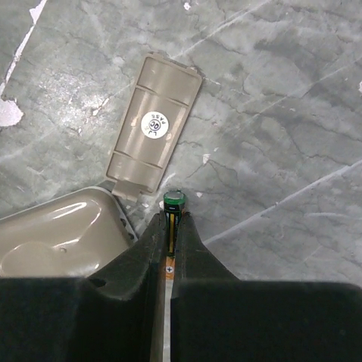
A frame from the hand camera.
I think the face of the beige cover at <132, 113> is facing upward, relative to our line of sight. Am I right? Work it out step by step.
Normal (right, down, forward): x=-0.03, y=0.41, z=-0.91
Result: No.
